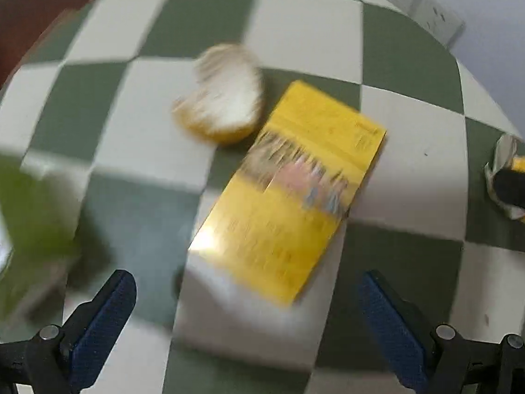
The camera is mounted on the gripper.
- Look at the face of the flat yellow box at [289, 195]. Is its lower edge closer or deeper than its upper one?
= closer
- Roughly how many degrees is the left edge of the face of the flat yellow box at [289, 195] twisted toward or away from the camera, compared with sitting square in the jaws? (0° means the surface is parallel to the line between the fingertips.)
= 6 degrees away
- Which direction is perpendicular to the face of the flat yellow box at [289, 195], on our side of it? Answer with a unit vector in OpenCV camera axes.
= (-0.04, -0.16, -0.99)
